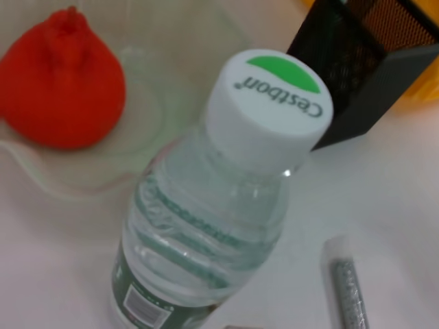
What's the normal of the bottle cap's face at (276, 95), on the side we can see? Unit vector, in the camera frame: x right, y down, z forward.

x=0.27, y=-0.53, z=-0.80

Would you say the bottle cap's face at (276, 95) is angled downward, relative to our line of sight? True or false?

False.

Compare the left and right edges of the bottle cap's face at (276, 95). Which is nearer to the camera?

The left edge.

